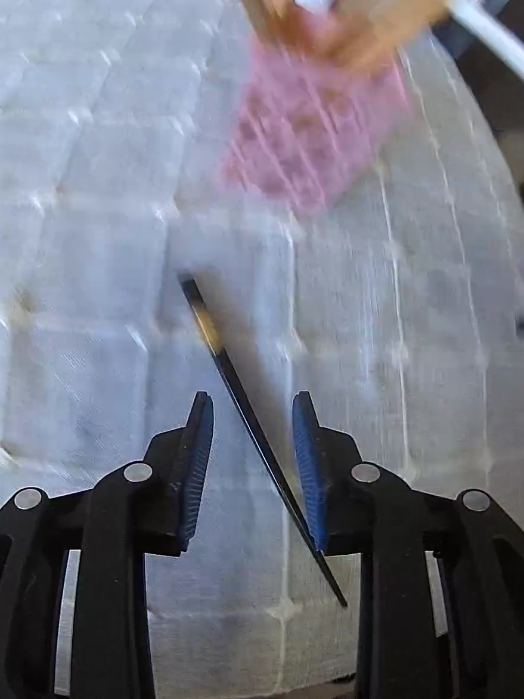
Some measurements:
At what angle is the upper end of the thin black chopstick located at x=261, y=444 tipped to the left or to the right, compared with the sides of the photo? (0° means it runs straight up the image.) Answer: To the left by 26°
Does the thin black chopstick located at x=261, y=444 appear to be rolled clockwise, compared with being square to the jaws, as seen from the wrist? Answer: No
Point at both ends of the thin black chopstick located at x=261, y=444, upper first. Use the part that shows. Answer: x=184, y=273 and x=345, y=607
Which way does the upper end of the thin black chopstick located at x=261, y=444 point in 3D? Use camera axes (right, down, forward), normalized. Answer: x=-0.42, y=-0.90, z=0.08
